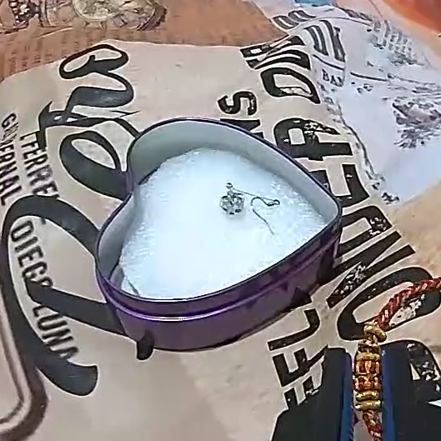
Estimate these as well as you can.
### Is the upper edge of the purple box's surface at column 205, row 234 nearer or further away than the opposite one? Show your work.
Normal (right, down, forward): x=-0.09, y=-0.66, z=-0.75
Result: further away

